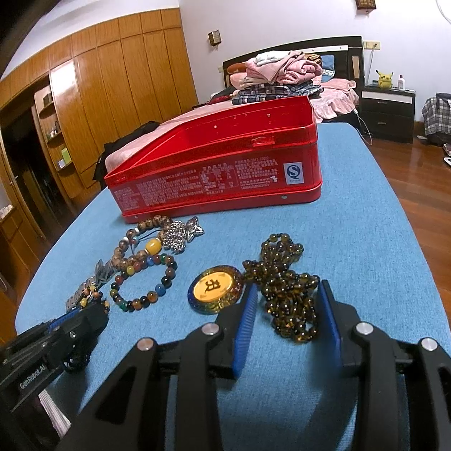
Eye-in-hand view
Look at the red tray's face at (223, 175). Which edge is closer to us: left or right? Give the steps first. Normal (right, down, forward): (-0.27, 0.62, -0.73)
Result: the right edge
